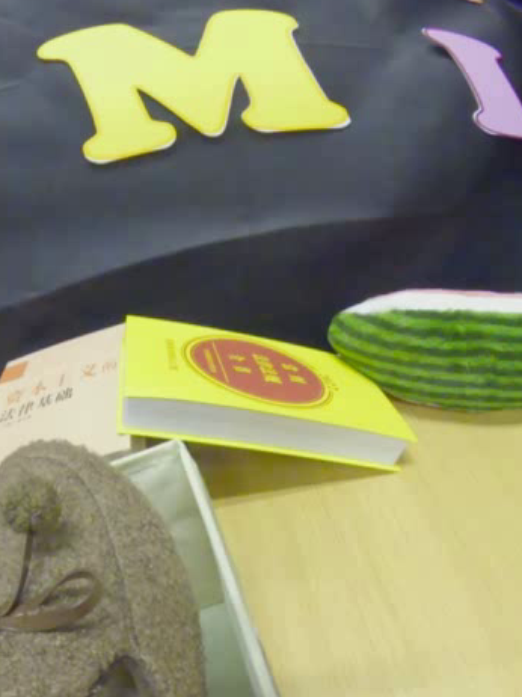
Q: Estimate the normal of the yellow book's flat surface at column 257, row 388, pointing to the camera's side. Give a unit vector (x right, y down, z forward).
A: x=0.35, y=-0.87, z=-0.36
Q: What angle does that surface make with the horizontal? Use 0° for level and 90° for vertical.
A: 30 deg.
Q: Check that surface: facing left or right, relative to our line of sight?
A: Right.
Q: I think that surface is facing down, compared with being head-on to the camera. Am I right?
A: No.
